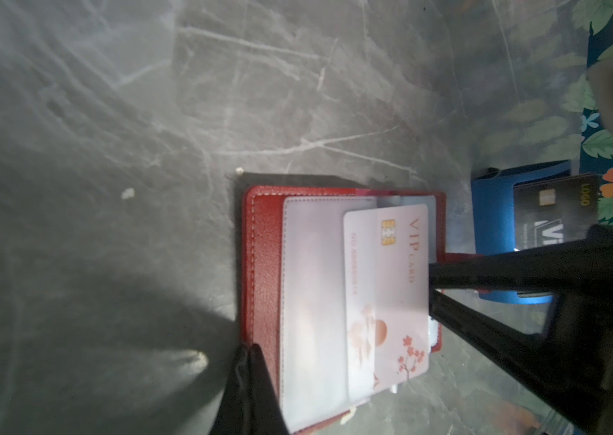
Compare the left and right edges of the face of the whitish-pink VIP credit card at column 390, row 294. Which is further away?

Right

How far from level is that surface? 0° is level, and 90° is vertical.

9 degrees

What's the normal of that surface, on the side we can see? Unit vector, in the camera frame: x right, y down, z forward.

[0.55, 0.05, -0.84]

